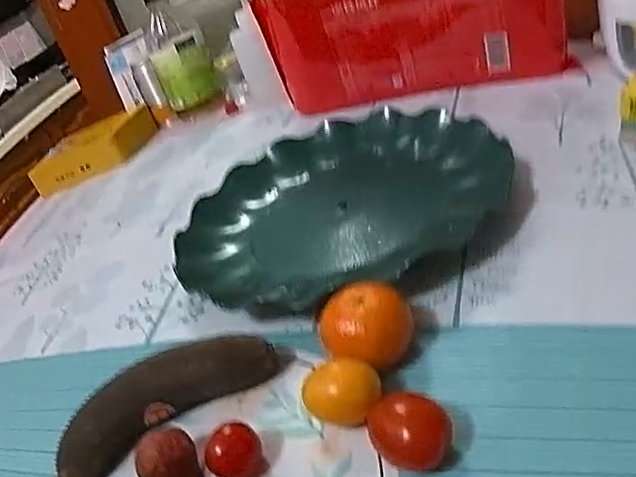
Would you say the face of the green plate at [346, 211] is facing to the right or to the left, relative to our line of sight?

Left.

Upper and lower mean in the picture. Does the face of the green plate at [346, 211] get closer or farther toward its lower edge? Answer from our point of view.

Closer.

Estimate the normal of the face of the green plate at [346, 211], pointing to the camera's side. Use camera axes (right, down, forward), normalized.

x=-0.34, y=-0.77, z=-0.54

